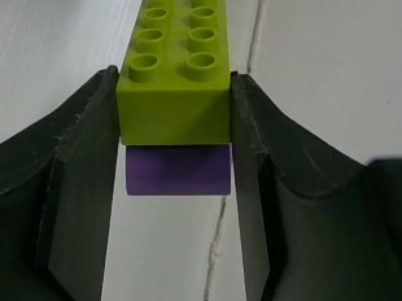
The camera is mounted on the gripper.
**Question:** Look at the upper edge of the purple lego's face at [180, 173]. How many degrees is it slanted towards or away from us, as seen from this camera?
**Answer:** Towards us by 30°.

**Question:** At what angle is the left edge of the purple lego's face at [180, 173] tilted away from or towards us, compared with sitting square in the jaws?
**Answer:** Away from us by 1°.

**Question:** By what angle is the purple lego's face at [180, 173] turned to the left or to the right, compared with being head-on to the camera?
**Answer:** To the left by 3°.

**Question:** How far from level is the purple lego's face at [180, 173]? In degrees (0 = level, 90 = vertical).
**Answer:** 38°.

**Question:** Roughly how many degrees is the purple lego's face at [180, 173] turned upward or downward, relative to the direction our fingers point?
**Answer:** Upward by 37°.

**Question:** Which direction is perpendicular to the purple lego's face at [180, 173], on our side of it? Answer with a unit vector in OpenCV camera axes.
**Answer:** [0.00, 0.46, -0.89]

